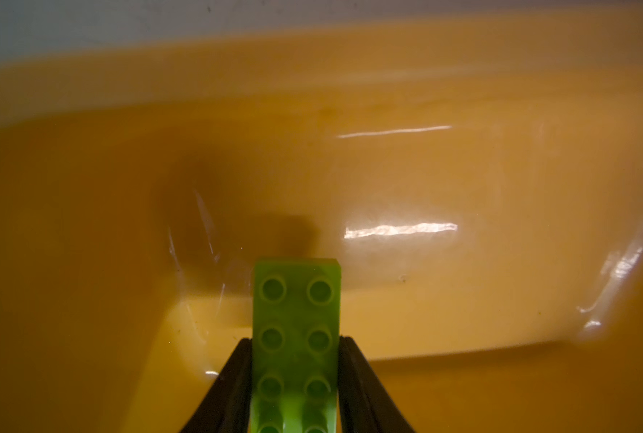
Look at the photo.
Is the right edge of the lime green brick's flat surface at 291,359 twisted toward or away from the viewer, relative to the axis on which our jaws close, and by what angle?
away from the viewer by 1°
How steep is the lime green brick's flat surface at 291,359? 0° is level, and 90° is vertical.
26°
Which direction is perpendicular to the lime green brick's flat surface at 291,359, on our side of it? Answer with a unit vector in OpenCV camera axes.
(0.11, -0.04, -0.99)
